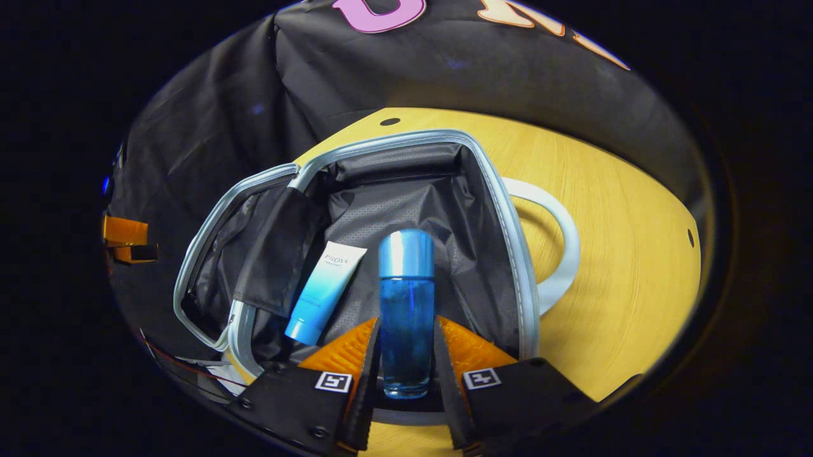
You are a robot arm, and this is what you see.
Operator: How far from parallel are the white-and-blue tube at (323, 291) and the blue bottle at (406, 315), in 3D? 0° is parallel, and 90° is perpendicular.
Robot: 32 deg
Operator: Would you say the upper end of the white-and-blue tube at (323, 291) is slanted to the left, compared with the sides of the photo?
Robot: no
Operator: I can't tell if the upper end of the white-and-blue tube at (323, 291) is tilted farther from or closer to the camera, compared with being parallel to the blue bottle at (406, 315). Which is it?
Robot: farther from the camera
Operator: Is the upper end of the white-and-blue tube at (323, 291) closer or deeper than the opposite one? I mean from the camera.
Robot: deeper
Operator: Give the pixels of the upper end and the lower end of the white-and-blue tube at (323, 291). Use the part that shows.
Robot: (350, 241) and (299, 342)
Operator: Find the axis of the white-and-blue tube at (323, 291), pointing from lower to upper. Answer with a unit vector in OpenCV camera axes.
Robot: (0.20, -0.68, 0.71)
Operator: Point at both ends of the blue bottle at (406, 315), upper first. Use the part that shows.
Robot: (407, 228) and (406, 399)
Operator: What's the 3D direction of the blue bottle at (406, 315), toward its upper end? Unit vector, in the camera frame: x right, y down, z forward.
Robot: (0.01, -0.96, 0.27)
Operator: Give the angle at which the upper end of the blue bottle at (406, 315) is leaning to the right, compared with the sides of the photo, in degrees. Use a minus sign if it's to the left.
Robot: 0
